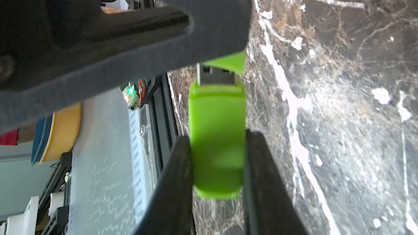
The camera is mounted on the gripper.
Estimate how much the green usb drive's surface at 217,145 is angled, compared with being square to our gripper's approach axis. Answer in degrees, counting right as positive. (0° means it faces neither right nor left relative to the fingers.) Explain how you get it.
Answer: Normal (right, down, forward): x=0.00, y=0.48, z=-0.88
Fingers: x=0.04, y=-0.76, z=0.65
Result: 3
